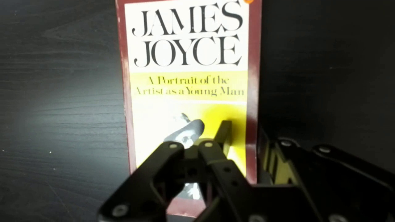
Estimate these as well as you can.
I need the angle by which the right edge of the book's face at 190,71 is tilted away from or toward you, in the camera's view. Toward me by 17°.
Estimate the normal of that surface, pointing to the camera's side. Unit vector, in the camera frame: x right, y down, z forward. x=-0.26, y=0.18, z=-0.95
